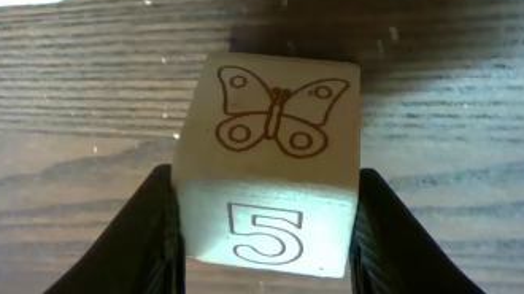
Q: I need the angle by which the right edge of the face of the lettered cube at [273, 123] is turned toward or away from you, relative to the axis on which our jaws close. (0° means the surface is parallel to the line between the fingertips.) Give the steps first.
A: Normal (right, down, forward): [-0.02, -0.60, -0.80]
Line between the fingertips: [1.00, 0.01, -0.04]
Result: 0°
